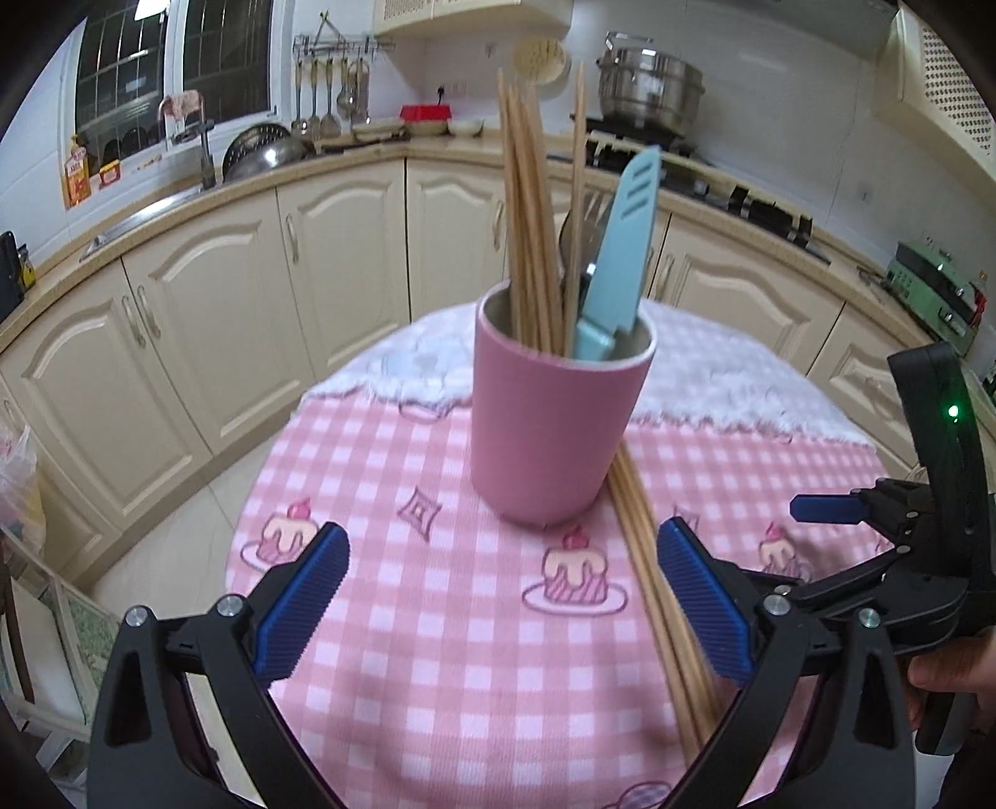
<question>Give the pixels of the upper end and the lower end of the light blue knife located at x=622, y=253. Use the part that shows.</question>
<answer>x=647, y=143 and x=591, y=365</answer>
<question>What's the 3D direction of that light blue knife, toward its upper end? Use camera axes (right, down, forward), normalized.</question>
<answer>[0.23, -0.92, -0.30]</answer>
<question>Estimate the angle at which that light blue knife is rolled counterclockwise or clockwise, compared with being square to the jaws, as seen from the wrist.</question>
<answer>CW by 13 deg</answer>
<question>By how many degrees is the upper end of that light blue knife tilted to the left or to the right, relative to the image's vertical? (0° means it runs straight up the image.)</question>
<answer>Right by 14 deg</answer>
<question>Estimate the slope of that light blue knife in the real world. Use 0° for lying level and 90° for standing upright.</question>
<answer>63 deg</answer>
